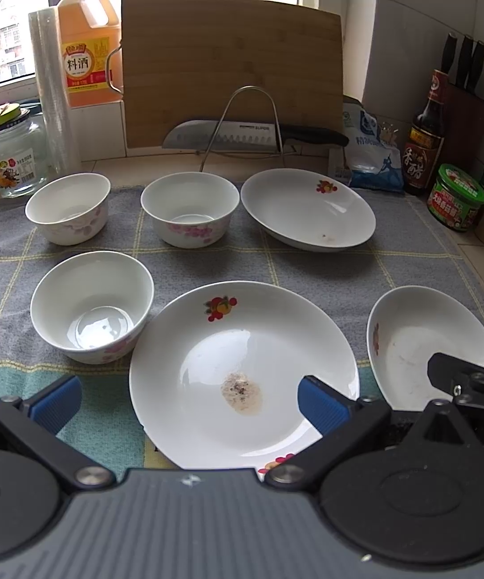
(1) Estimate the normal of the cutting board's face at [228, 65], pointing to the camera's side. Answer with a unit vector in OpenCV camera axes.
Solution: [0.24, 0.48, -0.84]
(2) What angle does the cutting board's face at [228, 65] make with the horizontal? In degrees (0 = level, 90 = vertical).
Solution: 72°
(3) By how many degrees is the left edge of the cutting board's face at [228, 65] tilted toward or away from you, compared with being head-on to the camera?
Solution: 12° toward
